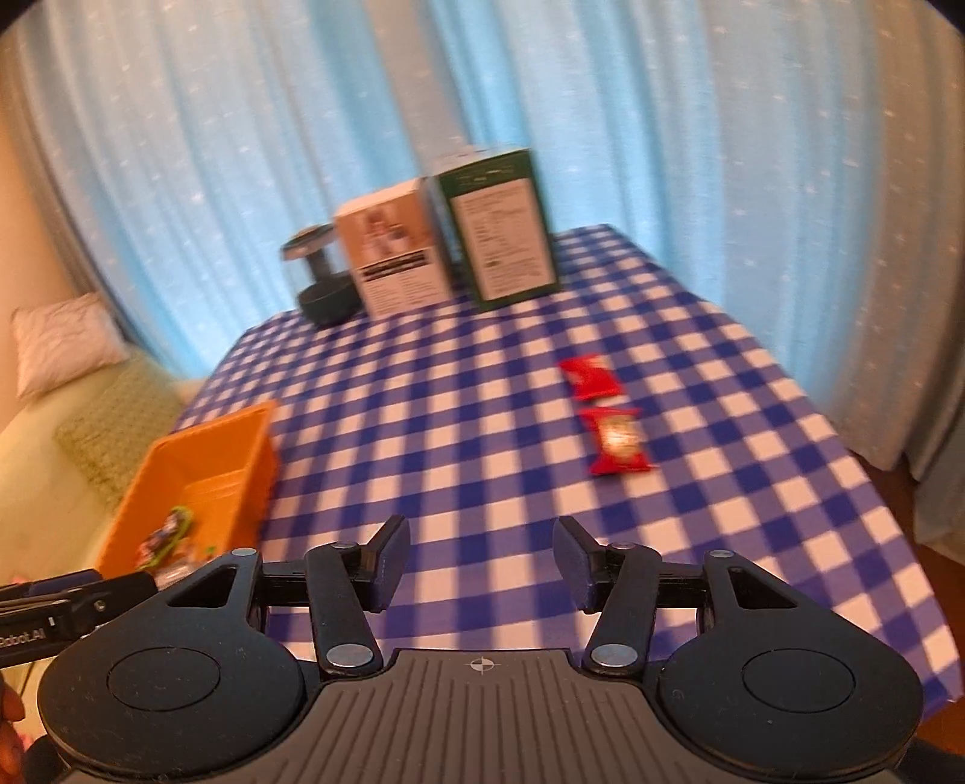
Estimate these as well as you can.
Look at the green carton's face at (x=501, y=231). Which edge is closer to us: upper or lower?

Upper

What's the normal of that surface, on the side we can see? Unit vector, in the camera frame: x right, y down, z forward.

x=0.09, y=0.56, z=-0.82

